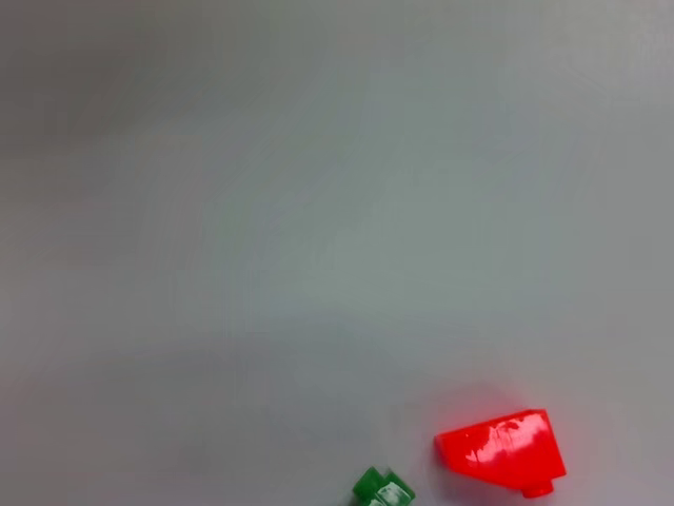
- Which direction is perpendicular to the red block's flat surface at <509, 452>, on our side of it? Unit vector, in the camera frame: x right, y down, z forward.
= [-0.06, -0.21, -0.98]
